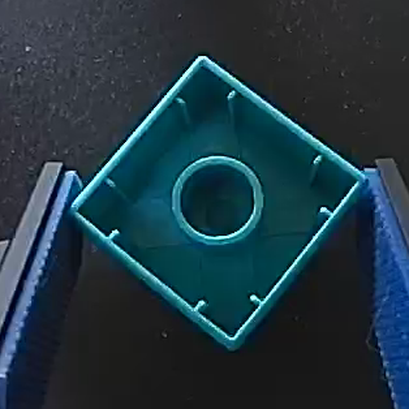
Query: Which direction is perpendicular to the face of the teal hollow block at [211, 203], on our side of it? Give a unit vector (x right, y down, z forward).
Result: x=-0.09, y=-0.23, z=-0.97
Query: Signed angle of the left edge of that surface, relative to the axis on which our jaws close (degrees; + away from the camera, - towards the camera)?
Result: 5
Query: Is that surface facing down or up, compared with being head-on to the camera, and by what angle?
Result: Up by 13°
